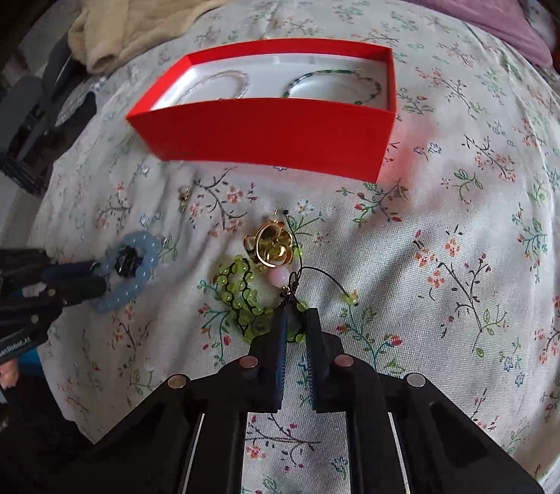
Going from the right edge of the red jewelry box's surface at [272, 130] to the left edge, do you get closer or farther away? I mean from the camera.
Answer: Farther away.
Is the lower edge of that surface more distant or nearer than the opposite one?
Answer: More distant.
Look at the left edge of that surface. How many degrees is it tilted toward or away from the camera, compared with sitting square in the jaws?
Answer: 15° away from the camera.
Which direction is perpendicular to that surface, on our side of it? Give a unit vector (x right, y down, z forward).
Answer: x=-0.29, y=0.91, z=-0.30
